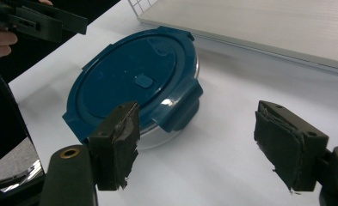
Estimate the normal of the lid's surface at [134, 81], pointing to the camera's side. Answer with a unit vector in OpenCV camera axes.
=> x=-0.37, y=-0.53, z=-0.76
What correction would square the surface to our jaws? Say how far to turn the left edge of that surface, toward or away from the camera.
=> Turn it toward the camera by 19 deg
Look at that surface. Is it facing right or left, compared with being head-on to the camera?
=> Left
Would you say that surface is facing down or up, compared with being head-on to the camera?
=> Up
